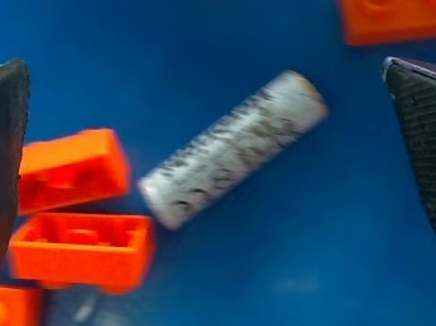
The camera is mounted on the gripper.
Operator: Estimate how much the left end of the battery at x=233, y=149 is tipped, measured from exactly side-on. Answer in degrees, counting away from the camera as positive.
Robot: 1
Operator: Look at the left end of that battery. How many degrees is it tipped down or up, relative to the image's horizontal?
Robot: 38 degrees down
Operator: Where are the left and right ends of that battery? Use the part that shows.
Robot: x=152, y=212 and x=313, y=86
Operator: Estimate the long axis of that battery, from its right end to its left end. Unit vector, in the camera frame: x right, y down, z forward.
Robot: x=-0.79, y=0.61, z=0.05
